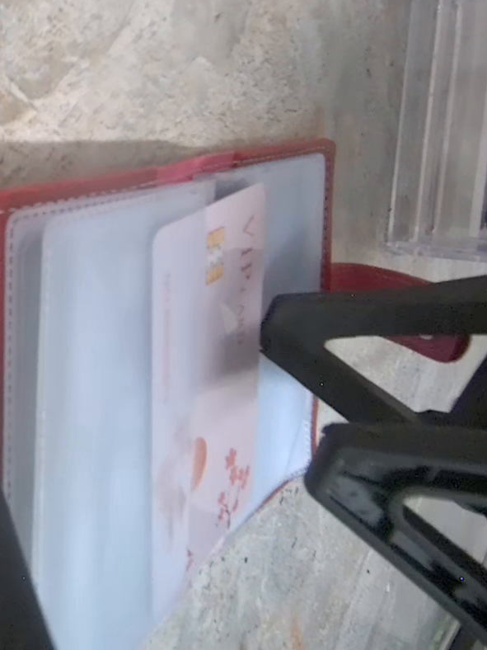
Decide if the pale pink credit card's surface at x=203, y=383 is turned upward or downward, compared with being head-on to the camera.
down
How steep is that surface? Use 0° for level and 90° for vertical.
0°
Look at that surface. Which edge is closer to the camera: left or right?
left
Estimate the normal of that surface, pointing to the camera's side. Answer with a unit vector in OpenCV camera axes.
(0.89, 0.23, -0.40)
